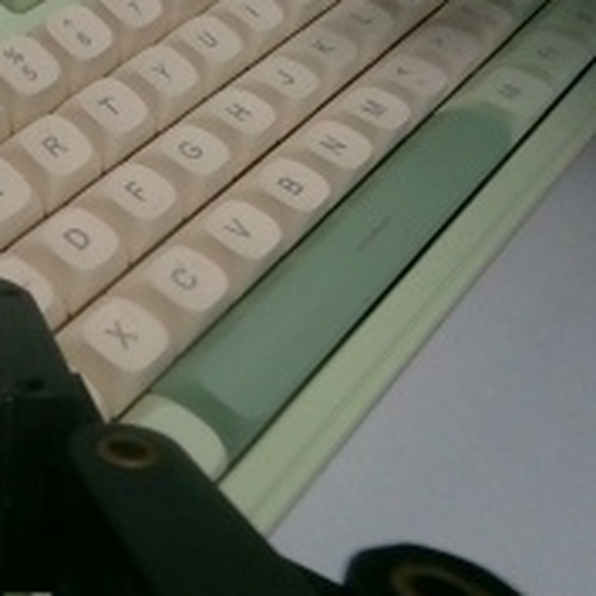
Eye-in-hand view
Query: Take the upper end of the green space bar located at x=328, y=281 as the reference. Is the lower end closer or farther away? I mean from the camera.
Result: Closer.
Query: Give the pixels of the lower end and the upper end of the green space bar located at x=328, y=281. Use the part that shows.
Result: x=189, y=424 and x=497, y=109
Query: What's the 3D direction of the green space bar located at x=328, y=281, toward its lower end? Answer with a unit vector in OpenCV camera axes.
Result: [-0.46, 0.53, -0.71]
